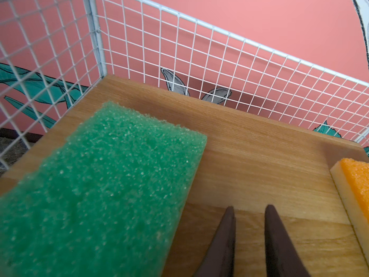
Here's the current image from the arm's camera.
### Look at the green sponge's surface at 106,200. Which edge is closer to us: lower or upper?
Lower

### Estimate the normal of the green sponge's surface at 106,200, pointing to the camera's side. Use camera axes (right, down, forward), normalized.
x=0.13, y=-0.61, z=-0.78

